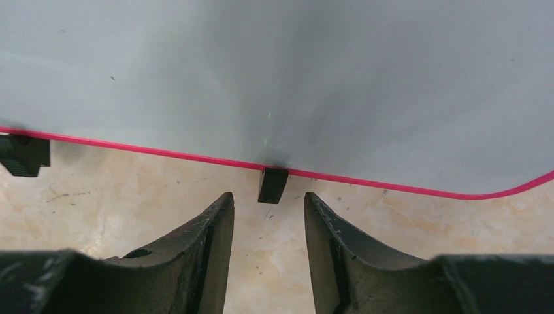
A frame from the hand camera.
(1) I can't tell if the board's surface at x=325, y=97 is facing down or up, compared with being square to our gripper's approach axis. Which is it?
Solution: Up.
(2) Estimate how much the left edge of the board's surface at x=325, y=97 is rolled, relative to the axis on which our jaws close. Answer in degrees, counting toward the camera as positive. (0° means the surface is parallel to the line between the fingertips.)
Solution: 0
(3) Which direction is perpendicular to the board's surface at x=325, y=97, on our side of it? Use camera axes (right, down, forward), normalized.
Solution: [0.01, 0.30, -0.95]
